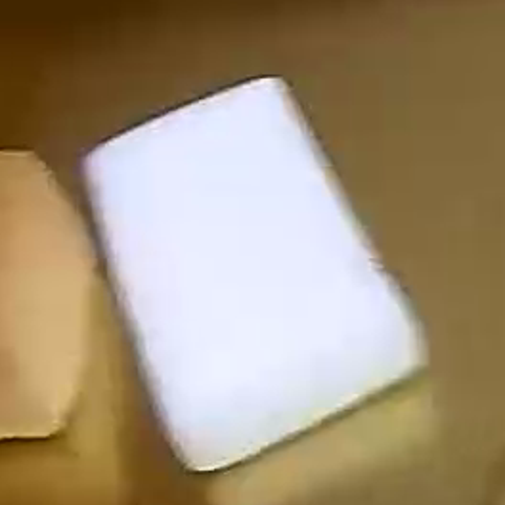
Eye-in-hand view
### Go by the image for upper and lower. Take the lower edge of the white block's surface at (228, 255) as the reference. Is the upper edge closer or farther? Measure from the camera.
farther

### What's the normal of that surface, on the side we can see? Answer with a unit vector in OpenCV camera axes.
x=-0.25, y=-0.67, z=-0.69

